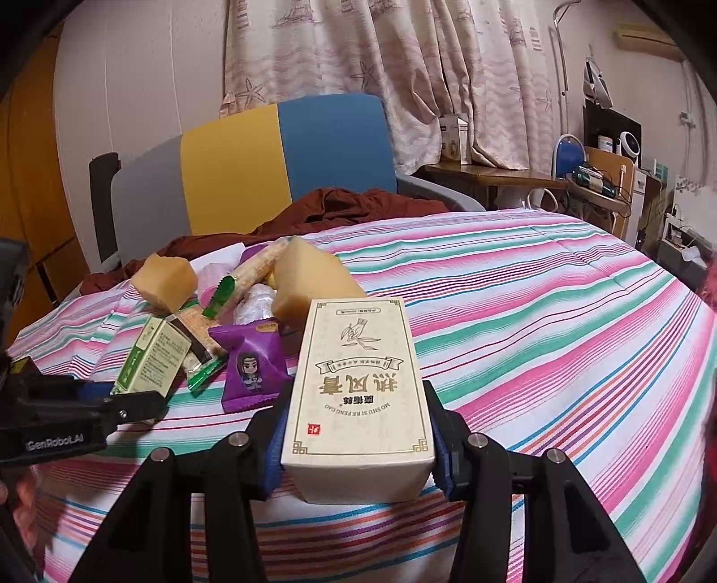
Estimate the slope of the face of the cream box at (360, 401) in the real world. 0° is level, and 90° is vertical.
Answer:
4°.
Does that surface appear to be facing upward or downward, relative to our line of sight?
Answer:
Up.
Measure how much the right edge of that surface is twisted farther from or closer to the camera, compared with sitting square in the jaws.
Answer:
Closer by 2°.
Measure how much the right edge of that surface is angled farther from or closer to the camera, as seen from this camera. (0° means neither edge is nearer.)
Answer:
Closer by 2°.
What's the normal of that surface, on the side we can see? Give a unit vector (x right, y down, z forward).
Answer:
[-0.03, -0.84, -0.54]
